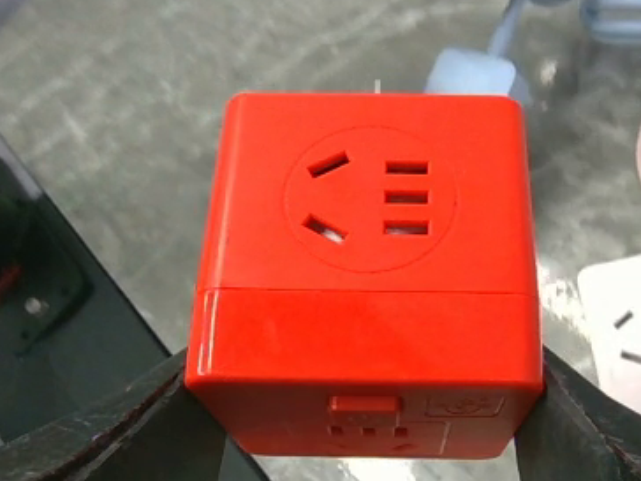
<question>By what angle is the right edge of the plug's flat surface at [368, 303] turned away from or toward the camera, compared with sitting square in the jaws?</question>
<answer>1 deg away from the camera</answer>
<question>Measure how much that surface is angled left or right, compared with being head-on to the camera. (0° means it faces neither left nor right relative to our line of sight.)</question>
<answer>1 deg left</answer>
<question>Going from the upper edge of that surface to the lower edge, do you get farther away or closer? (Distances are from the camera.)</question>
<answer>closer</answer>
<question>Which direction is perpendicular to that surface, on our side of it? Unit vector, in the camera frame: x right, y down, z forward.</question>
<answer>(-0.08, -0.46, -0.89)</answer>
